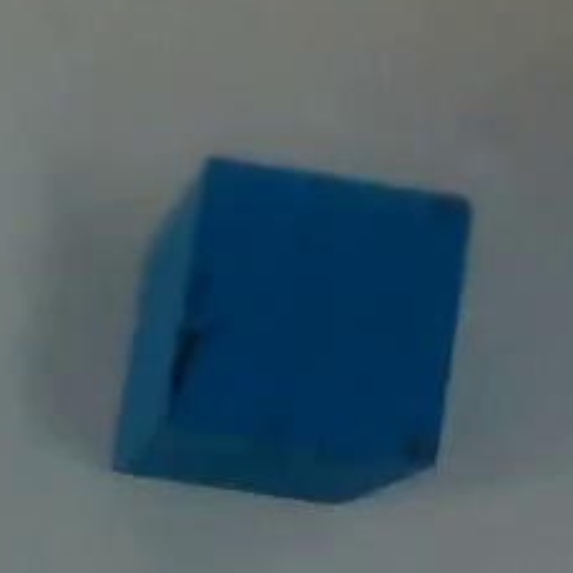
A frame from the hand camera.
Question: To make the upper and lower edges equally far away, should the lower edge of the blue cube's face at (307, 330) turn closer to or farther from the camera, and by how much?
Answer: turn it farther from the camera by 16°

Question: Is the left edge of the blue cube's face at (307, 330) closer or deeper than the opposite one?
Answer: closer

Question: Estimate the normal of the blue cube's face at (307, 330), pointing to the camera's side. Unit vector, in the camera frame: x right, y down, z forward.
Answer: (0.24, -0.29, -0.92)

